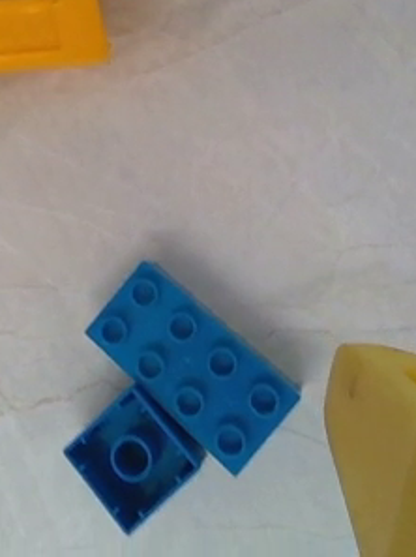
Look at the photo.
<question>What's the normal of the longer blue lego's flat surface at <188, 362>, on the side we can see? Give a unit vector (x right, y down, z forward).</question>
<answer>[-0.10, -0.04, -0.99]</answer>
